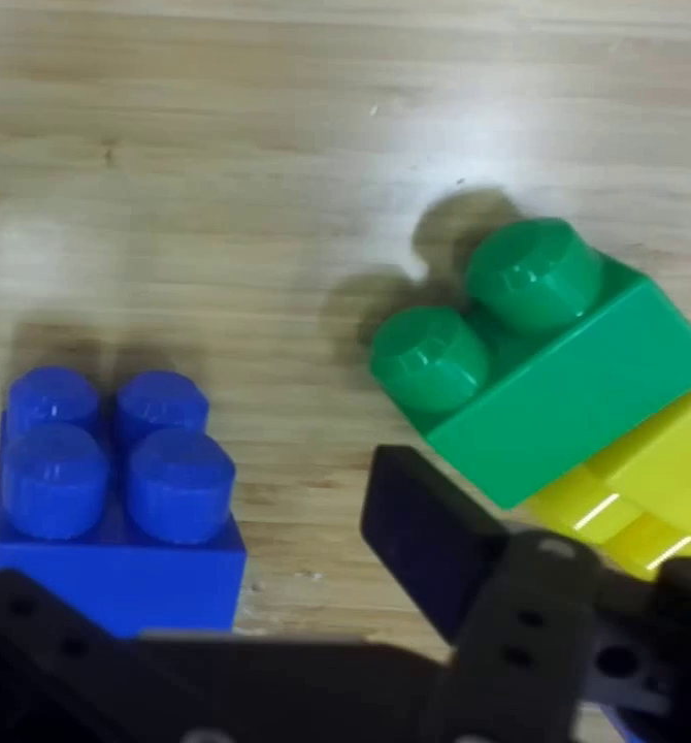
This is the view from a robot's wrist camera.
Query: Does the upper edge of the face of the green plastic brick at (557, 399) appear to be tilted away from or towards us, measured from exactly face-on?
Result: Towards.
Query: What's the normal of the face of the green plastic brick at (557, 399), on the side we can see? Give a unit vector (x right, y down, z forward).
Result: (0.32, 0.47, -0.82)
